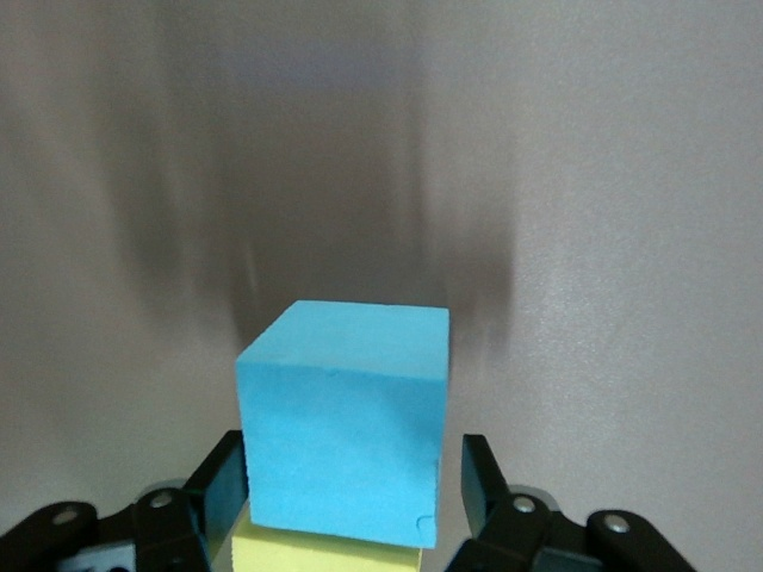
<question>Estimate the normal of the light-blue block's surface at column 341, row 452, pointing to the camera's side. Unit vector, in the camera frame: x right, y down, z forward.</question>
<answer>(-0.15, 0.23, -0.96)</answer>
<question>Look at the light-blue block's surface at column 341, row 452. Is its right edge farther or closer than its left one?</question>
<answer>Closer</answer>
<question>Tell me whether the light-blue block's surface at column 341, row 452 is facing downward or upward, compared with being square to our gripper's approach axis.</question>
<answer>Down</answer>
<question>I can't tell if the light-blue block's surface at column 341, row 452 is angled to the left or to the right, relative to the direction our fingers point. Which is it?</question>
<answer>Left</answer>
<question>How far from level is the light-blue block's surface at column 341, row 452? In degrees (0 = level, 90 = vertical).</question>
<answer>3°</answer>
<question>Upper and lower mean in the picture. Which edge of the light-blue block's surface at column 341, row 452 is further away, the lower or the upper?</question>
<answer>Lower</answer>
